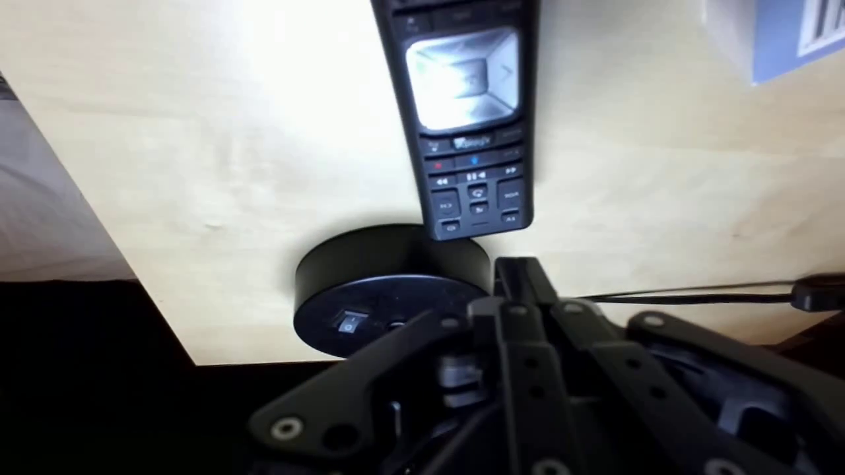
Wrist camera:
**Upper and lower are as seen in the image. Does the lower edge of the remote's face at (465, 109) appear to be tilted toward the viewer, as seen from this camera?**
no

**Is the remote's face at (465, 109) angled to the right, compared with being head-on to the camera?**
yes

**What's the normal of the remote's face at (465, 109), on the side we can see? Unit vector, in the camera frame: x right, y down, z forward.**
[0.09, 0.83, -0.55]

